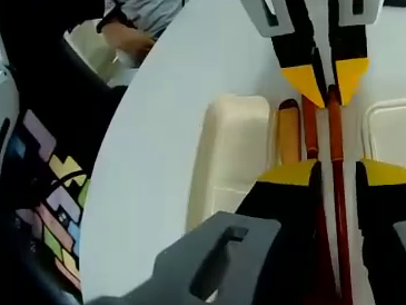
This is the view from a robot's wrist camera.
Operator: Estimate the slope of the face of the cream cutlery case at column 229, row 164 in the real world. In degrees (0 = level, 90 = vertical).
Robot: 1°
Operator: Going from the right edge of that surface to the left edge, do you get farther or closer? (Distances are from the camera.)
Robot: farther
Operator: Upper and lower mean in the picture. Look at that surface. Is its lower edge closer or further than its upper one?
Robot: closer
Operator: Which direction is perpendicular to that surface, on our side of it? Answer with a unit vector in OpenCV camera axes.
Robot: [-0.51, -0.39, -0.77]
